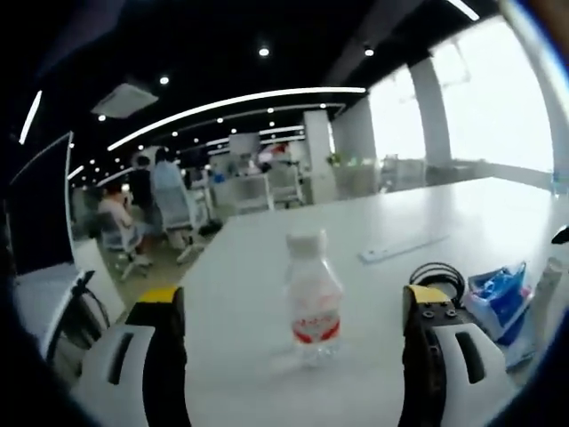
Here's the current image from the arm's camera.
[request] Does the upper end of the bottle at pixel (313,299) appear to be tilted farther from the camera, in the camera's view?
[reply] No.
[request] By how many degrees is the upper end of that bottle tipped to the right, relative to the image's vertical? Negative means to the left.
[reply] -7
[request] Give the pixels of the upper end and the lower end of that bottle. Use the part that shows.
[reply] (304,232) and (321,364)
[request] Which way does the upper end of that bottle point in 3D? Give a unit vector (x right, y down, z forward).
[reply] [-0.15, -0.99, -0.08]
